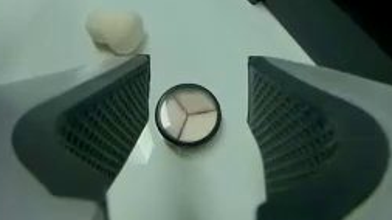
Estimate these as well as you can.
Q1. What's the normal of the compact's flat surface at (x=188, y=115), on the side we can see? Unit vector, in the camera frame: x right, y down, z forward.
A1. (0.08, -0.23, -0.97)

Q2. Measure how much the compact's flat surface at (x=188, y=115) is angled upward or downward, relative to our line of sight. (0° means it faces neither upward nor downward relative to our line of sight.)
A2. 12 degrees upward

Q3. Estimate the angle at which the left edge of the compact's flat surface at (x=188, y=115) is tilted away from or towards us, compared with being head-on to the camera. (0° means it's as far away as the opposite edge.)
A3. 3 degrees towards us

